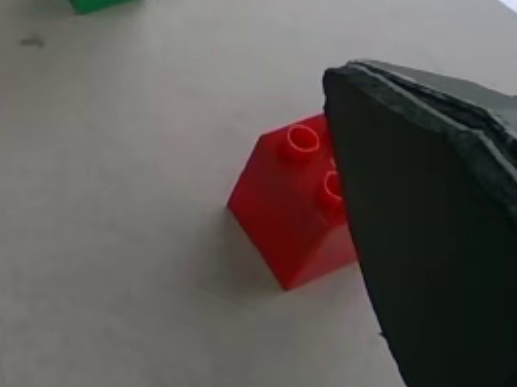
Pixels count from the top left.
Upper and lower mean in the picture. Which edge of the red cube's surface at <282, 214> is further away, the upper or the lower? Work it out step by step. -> Normal (right, down, forward): (-0.77, 0.33, -0.54)
Result: lower
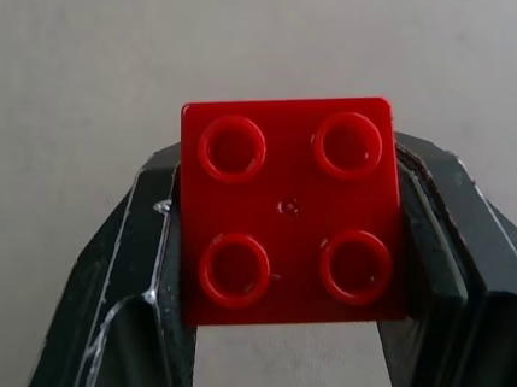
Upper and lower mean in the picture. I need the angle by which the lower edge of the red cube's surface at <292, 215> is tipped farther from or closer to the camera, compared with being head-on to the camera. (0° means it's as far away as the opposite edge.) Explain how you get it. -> Normal (right, down, forward): (-0.01, 0.06, -1.00)
Result: farther by 6 degrees
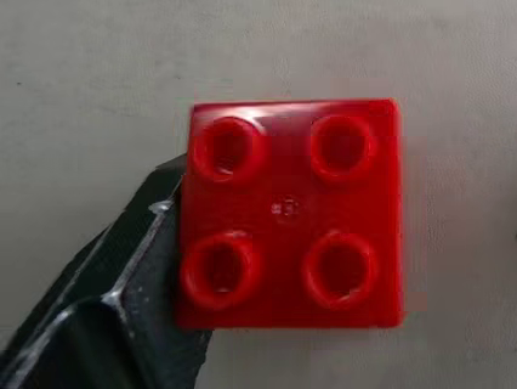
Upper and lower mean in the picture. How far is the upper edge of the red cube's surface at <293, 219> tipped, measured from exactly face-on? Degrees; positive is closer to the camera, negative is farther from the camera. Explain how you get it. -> Normal (right, down, forward): (-0.25, -0.05, -0.97)
Result: 0
